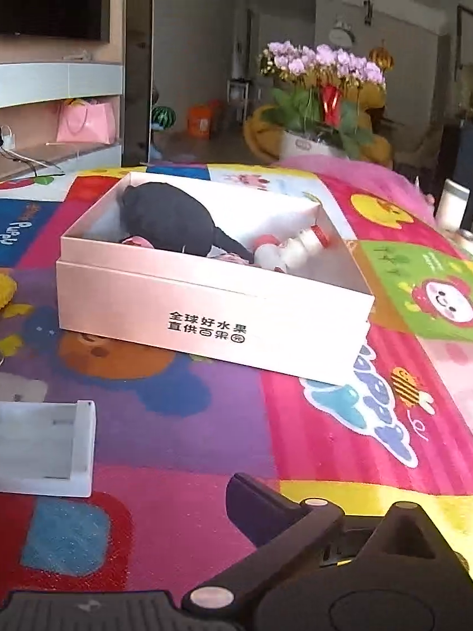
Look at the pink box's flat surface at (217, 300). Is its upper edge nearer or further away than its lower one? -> nearer
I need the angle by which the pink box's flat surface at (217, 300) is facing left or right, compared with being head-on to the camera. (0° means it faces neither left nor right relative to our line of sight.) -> left by 4°
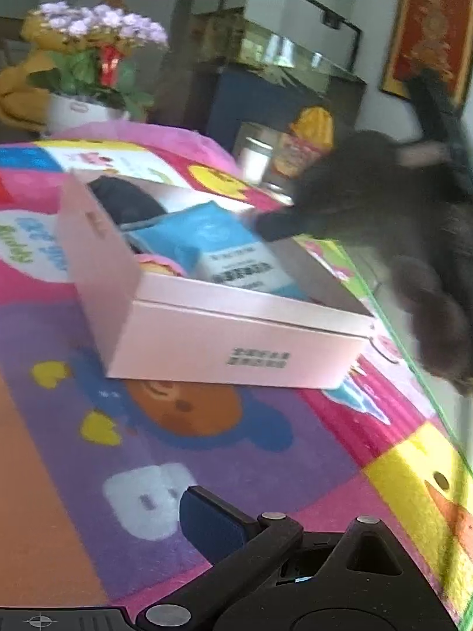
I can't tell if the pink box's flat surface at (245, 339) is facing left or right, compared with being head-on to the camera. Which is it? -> right
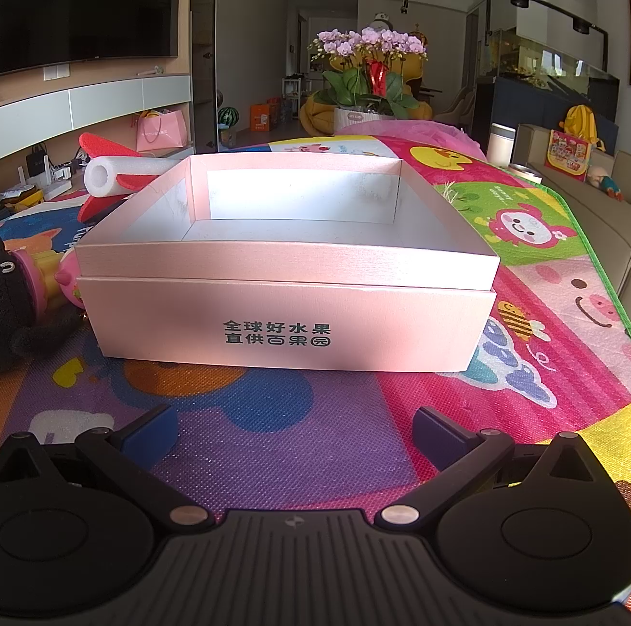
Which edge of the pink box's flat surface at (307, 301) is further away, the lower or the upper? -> lower
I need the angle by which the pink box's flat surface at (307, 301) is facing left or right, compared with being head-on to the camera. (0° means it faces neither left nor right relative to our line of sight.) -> right by 1°
